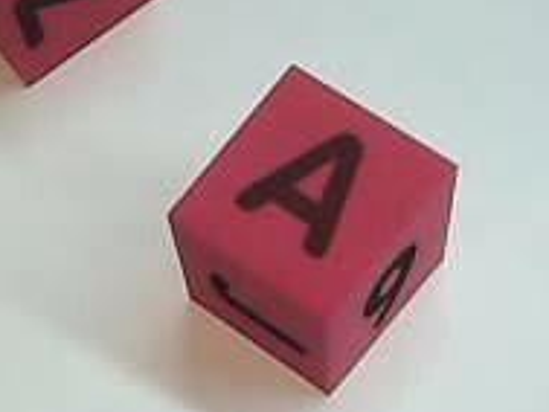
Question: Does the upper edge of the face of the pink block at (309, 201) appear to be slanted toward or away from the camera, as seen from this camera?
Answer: away

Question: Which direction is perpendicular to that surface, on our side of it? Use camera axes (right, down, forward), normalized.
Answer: (-0.05, -0.45, -0.89)

